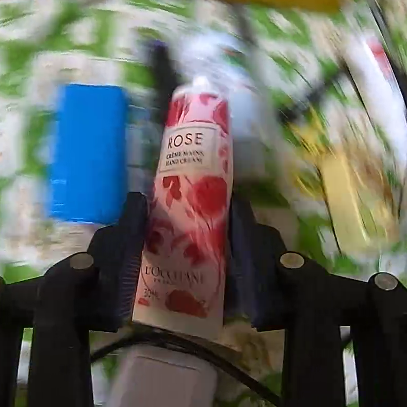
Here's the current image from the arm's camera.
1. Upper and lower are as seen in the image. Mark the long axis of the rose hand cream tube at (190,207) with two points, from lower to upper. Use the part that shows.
(177,336) and (201,77)
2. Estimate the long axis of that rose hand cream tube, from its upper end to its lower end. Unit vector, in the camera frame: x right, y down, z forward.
x=-0.07, y=0.99, z=-0.15
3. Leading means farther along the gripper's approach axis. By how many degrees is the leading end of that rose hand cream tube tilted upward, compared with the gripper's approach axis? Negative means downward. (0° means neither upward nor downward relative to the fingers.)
51
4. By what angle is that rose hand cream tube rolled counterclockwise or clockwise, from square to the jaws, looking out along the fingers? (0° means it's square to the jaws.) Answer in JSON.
{"direction": "CW", "degrees": 7}
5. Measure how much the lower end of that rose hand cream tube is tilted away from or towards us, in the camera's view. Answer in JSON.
{"direction": "towards", "degrees": 9}
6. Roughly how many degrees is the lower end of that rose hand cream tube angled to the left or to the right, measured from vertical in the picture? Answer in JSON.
{"direction": "left", "degrees": 5}
